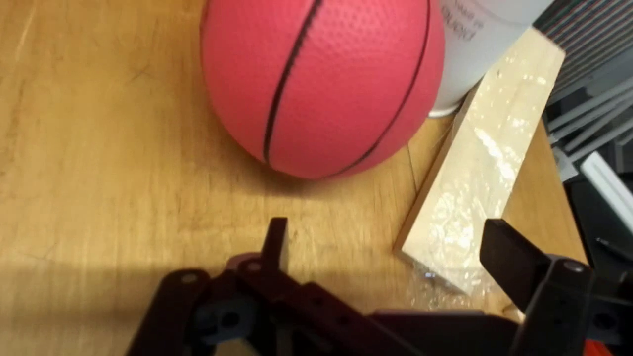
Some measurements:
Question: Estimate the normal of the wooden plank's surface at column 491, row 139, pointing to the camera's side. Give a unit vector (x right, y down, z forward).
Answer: x=0.23, y=-0.24, z=-0.94

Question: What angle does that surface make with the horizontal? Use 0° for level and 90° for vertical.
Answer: 8°

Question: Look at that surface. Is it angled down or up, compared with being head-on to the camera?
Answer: Up

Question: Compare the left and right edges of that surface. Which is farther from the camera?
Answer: Right

